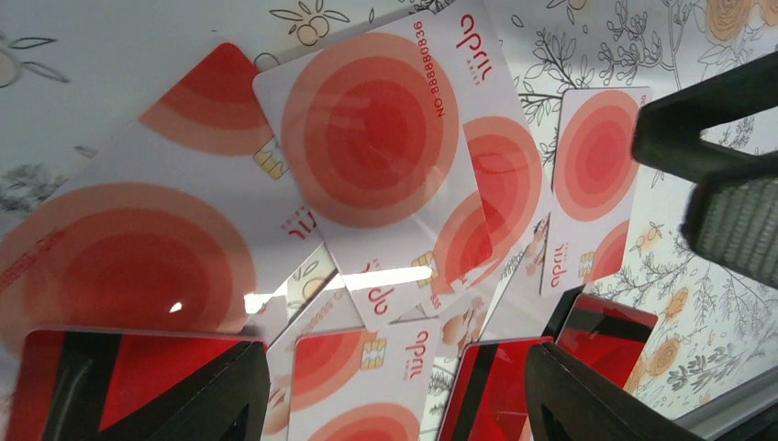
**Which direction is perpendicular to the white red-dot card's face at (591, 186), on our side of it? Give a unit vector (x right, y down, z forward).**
[0.45, 0.28, -0.85]

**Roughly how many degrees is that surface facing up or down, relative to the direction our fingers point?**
6° up.

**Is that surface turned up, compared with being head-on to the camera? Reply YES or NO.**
NO

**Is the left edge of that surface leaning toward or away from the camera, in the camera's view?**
Toward the camera.

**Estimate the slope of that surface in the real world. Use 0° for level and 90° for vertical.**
0°.

